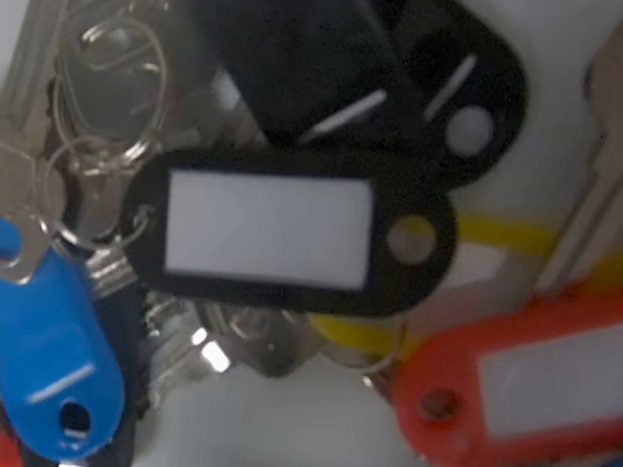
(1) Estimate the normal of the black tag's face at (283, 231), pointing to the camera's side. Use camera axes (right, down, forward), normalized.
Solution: x=0.01, y=0.07, z=-1.00
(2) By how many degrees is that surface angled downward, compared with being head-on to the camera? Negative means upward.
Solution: 4
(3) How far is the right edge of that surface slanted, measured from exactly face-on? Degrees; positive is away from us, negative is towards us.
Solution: -2
